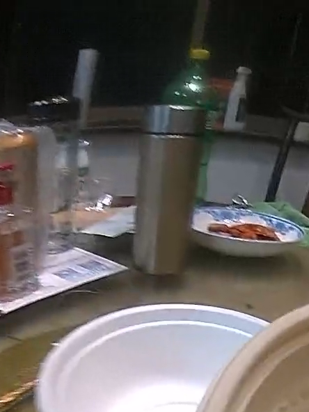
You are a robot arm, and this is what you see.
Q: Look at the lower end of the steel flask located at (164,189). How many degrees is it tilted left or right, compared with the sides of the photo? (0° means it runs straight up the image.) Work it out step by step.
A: Ends: lower (155,275); upper (178,104)
Result: 8° left
